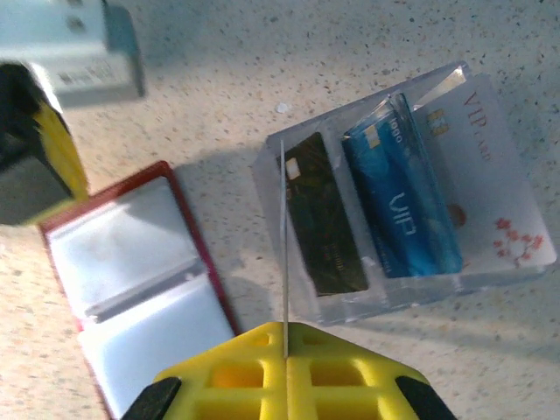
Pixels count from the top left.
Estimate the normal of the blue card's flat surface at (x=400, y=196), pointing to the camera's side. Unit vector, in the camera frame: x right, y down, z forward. [-0.76, 0.15, -0.64]
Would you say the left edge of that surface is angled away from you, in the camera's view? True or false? True
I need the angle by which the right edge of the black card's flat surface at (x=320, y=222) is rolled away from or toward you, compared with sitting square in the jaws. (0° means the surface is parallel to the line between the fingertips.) 45° toward
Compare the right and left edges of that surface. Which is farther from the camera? Left
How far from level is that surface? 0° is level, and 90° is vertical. 41°
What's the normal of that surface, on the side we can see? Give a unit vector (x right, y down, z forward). [-0.72, 0.12, -0.68]
